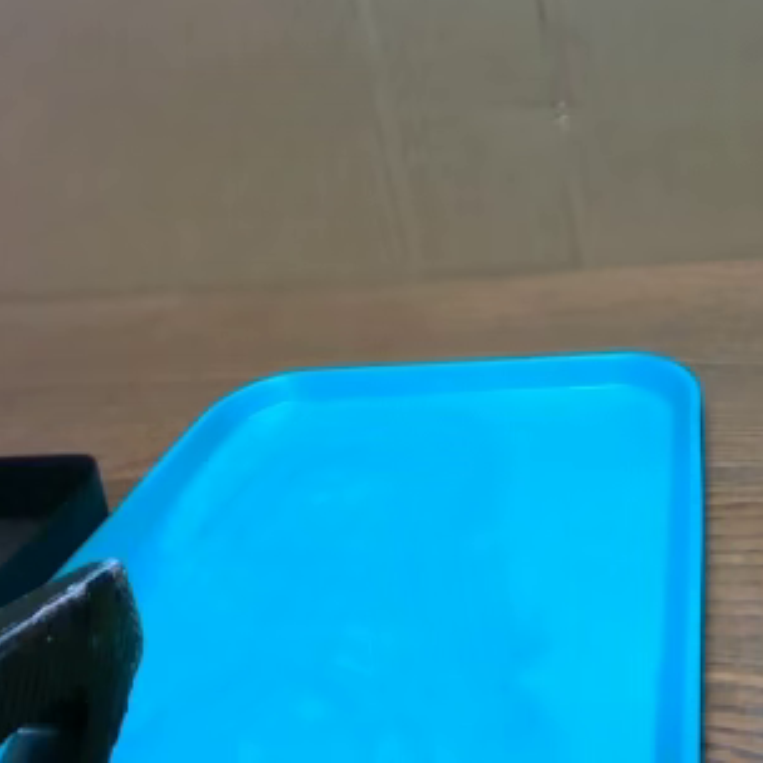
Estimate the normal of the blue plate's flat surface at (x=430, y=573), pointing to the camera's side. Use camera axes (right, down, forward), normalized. [-0.25, -0.85, -0.45]
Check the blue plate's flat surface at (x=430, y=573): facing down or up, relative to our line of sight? Up.
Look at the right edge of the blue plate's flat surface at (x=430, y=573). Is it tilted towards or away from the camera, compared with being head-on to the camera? Towards.
